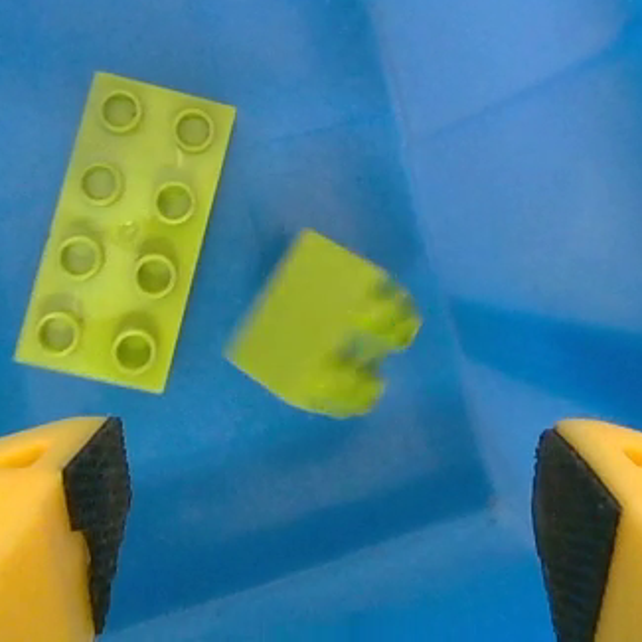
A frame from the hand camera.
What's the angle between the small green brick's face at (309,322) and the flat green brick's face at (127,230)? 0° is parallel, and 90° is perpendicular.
33°.
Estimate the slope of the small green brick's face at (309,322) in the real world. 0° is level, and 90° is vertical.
31°.
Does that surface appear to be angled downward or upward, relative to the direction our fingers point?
Up.
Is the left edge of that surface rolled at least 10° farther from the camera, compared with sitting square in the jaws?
Yes.
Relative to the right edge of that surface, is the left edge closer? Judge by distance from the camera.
No.
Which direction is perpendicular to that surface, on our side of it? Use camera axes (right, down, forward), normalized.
[-0.37, 0.06, -0.93]
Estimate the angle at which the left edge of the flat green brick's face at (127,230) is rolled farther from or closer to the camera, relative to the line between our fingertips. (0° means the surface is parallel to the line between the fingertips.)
13° closer.
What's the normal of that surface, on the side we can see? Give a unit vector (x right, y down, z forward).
[0.19, 0.16, -0.97]
